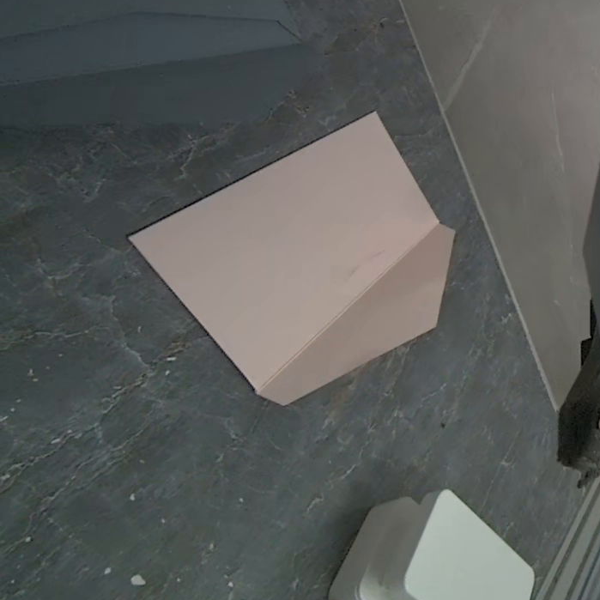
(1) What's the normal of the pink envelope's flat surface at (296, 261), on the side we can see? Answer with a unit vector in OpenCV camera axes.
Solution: x=0.67, y=-0.24, z=-0.71
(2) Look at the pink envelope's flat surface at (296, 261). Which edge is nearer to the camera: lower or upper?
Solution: lower
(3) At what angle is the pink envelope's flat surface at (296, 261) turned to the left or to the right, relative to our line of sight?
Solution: 44° right
